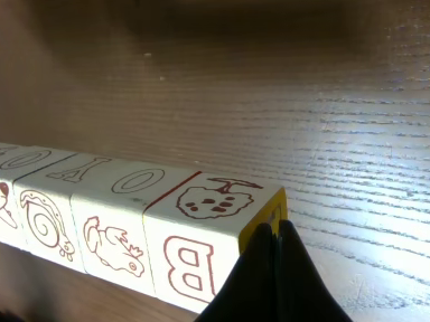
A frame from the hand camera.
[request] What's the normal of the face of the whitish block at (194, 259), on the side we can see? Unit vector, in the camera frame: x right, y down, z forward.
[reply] x=-0.53, y=0.35, z=-0.77
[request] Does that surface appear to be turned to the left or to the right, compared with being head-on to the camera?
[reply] left
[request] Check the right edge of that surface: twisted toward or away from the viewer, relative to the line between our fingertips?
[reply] toward
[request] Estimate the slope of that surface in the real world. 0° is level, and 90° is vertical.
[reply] 3°
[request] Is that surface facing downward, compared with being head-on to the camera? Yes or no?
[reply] yes
